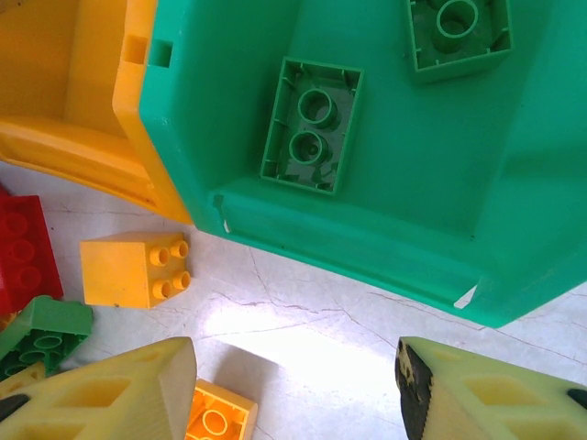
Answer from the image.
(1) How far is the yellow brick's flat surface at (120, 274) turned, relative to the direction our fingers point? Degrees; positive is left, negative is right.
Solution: 17
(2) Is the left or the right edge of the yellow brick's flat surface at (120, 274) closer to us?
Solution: the right edge
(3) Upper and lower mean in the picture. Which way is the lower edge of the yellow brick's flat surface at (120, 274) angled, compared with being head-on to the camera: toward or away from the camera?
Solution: away
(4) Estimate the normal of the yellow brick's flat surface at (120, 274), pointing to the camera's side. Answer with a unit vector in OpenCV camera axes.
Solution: x=-0.27, y=0.10, z=-0.96
